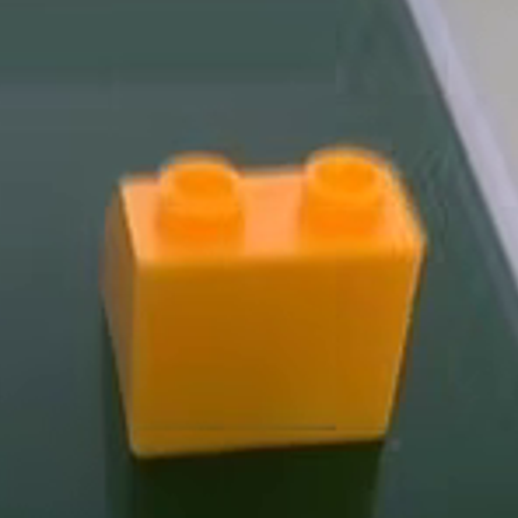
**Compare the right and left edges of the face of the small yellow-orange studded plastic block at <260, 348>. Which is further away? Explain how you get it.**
Normal (right, down, forward): [0.18, 0.52, -0.84]
Result: right

